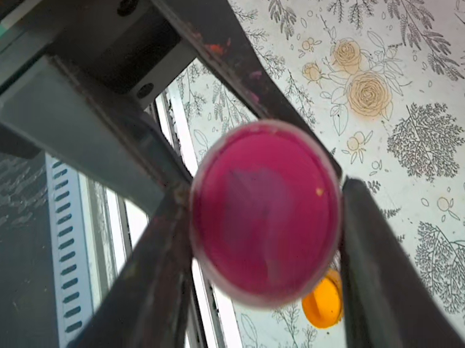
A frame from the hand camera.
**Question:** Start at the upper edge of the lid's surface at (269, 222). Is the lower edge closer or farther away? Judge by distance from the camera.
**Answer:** farther away

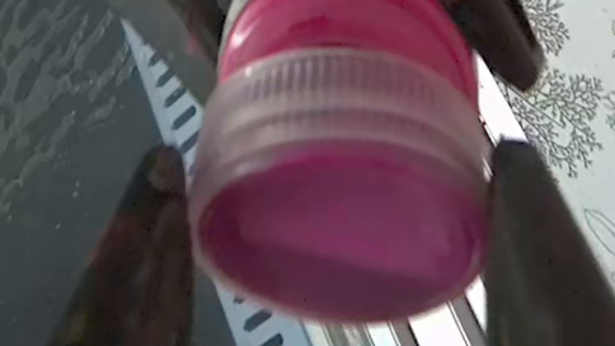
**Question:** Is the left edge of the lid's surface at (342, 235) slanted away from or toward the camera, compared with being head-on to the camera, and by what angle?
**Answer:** away by 1 deg

